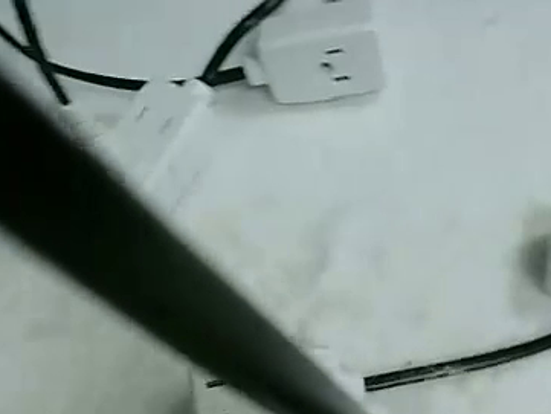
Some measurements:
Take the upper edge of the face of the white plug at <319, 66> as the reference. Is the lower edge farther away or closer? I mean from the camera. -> farther away
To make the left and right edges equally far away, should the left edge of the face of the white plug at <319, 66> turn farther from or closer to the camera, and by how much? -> turn it closer to the camera by 1°
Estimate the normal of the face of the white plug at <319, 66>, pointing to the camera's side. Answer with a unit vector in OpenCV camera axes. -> x=-0.06, y=0.67, z=-0.74
